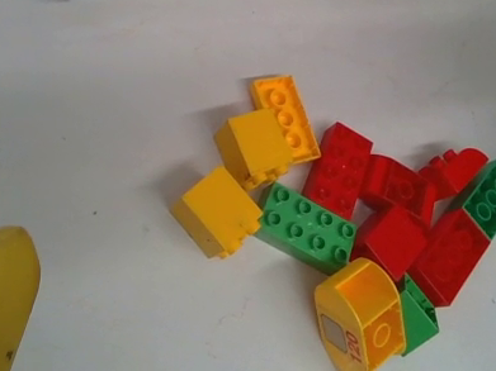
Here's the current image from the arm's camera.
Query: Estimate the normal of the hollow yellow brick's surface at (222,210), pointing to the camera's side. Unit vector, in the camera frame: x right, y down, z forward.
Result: (0.32, -0.25, -0.92)
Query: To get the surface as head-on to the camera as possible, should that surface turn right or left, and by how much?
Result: Turn it left by 16 deg
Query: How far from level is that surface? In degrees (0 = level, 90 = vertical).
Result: 2 deg
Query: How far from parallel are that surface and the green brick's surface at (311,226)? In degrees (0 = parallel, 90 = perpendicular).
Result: 1 deg
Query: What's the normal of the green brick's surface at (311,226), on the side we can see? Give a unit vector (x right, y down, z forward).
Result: (0.31, -0.24, -0.92)
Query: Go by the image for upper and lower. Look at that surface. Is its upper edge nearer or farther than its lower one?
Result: Farther
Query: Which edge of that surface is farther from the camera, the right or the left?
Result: Right
